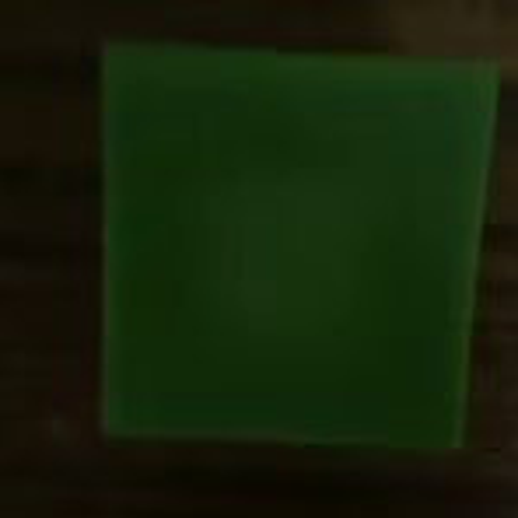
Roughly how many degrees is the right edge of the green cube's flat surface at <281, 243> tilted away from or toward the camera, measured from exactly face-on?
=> 1 degree toward
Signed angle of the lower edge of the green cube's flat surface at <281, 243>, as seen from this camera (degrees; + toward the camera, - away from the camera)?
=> 2
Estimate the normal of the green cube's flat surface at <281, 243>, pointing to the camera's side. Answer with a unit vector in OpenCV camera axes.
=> (-0.03, -0.03, -1.00)
